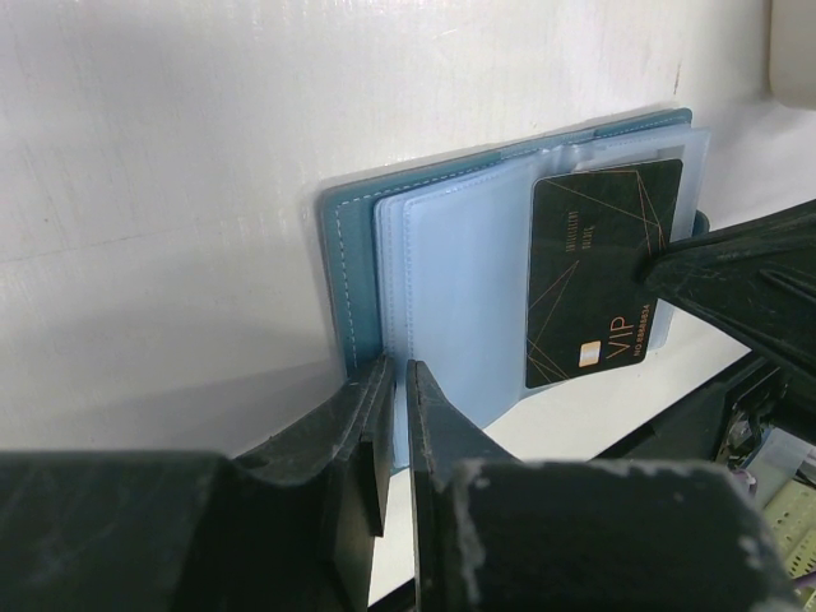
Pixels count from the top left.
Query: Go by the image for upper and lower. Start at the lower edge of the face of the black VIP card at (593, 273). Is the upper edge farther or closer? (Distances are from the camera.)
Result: Closer
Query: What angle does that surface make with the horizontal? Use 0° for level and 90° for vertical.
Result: 16 deg
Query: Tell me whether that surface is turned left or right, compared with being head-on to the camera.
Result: Right
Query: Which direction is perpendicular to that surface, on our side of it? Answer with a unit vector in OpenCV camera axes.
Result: (0.32, 0.44, -0.84)
